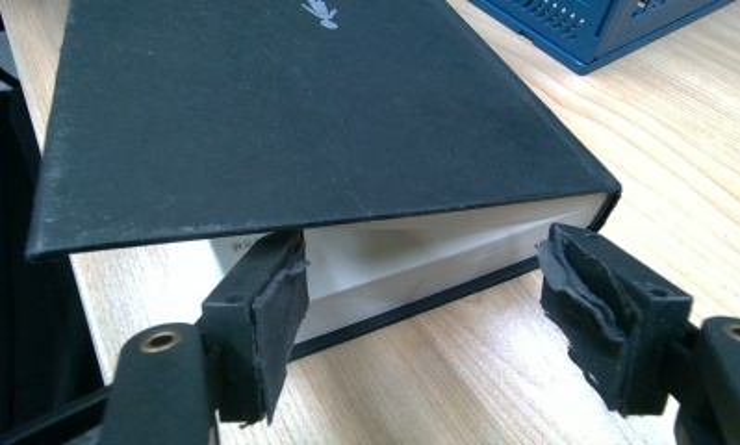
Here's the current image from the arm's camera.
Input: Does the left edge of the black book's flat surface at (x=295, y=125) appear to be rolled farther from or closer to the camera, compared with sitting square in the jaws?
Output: closer to the camera
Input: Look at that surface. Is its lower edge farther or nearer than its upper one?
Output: nearer
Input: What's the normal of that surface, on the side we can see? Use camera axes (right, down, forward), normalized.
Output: x=0.14, y=-0.67, z=-0.73
